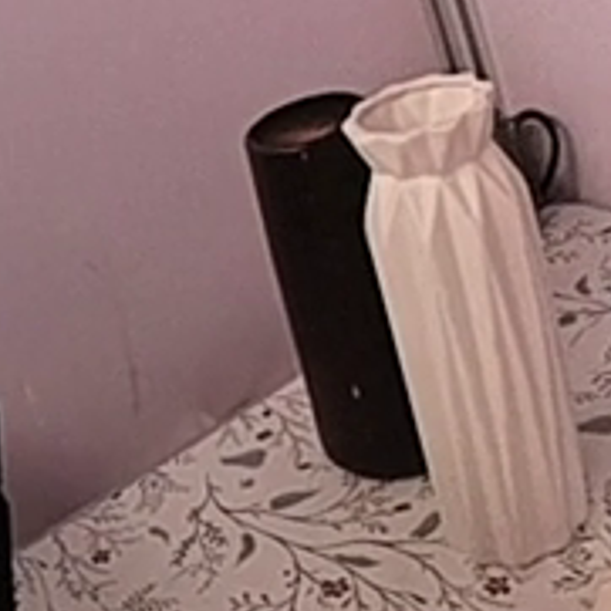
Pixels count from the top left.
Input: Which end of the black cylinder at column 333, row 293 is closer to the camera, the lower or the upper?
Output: Upper
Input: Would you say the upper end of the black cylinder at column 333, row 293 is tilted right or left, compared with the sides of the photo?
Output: Left
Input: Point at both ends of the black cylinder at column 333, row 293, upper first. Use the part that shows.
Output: column 279, row 105 and column 379, row 483
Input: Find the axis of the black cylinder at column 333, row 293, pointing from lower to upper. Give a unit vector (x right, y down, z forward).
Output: x=-0.24, y=-0.87, z=-0.43
